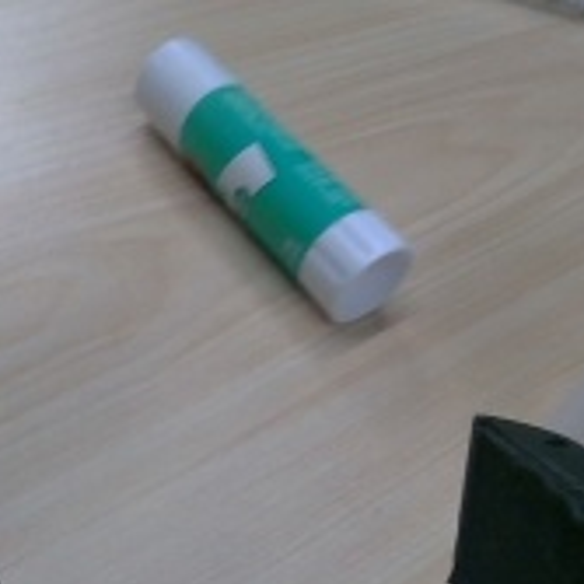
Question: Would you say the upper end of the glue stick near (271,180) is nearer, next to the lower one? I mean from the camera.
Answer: no

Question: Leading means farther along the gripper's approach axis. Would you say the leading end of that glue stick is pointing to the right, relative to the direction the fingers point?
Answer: no

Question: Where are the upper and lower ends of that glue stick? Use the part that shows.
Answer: (153,53) and (383,303)

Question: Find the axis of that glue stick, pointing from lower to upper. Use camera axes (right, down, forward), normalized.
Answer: (-0.60, -0.70, 0.40)

